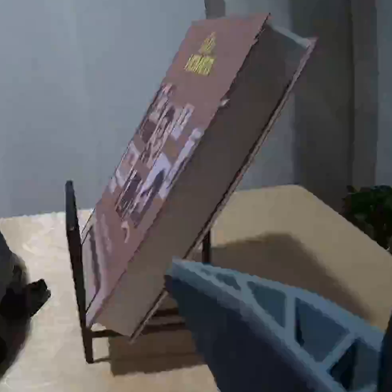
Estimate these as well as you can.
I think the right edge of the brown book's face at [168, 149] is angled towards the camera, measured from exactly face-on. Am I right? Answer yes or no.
Yes.
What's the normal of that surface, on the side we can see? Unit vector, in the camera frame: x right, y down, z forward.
[-0.82, -0.37, -0.44]
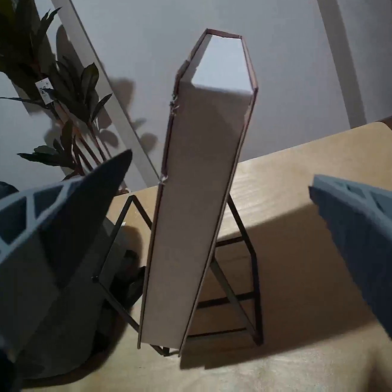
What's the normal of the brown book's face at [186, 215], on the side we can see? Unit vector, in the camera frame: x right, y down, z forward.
[-0.06, 0.65, -0.76]
